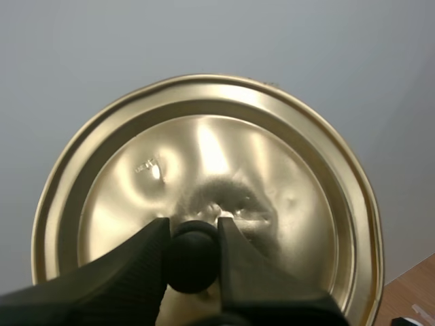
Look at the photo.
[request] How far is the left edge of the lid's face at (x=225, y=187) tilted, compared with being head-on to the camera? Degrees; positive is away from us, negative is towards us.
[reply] 4
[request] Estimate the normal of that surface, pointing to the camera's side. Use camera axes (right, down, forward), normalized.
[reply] [-0.10, -0.05, -0.99]
